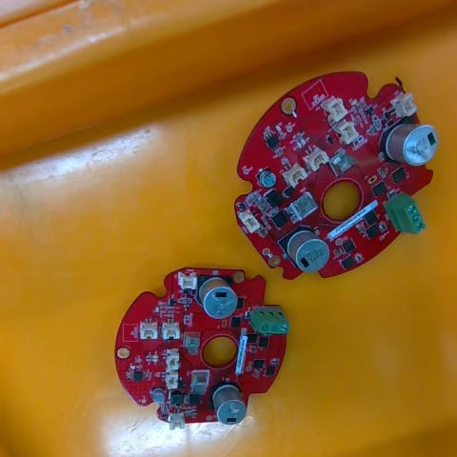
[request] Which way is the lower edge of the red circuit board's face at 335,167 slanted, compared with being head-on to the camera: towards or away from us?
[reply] Away from us.
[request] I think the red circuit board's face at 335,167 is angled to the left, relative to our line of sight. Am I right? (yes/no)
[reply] No.
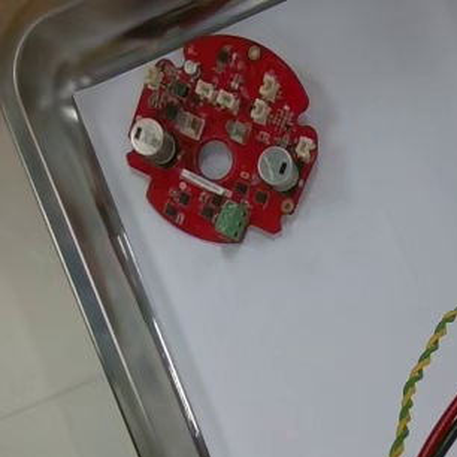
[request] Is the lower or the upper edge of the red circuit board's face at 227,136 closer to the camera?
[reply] The lower edge.
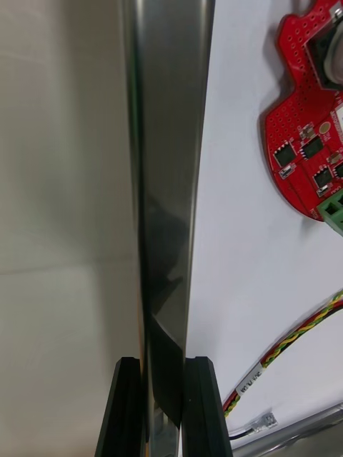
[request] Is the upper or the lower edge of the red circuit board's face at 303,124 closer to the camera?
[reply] The upper edge.
